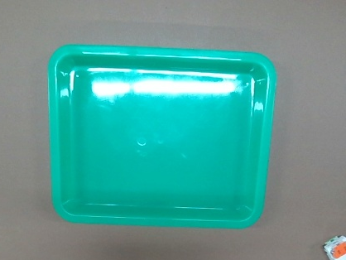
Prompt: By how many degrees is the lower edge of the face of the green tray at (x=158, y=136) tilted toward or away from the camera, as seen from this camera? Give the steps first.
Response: Normal (right, down, forward): x=0.05, y=0.00, z=-1.00
Result: Away by 1°

